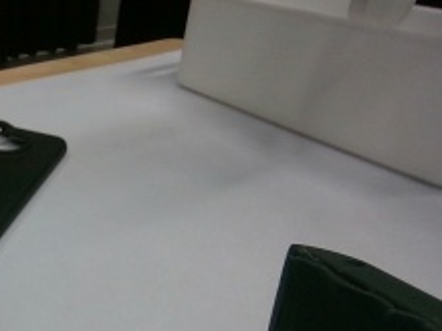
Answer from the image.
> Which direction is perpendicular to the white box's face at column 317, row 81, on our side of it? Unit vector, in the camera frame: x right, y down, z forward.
(-0.57, 0.29, -0.77)
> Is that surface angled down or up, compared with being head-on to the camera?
Down.
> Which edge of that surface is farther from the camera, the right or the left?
Left.
